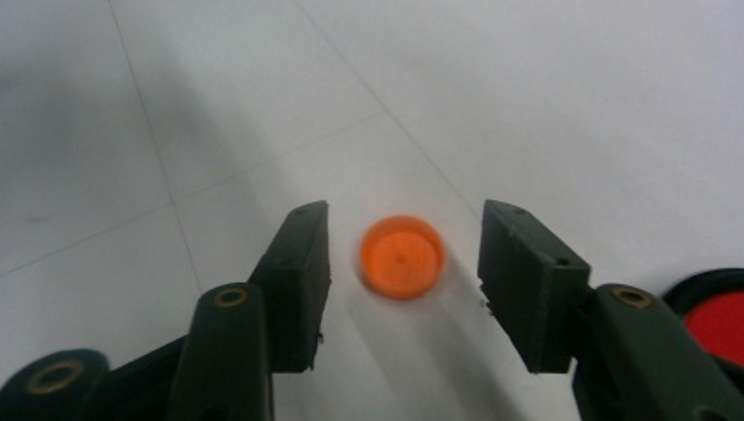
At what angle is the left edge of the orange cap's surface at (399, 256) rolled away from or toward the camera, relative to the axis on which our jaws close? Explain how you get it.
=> Normal (right, down, forward): (0.01, -0.54, -0.84)
Line between the fingertips: (1.00, 0.01, 0.01)
Result: 0°
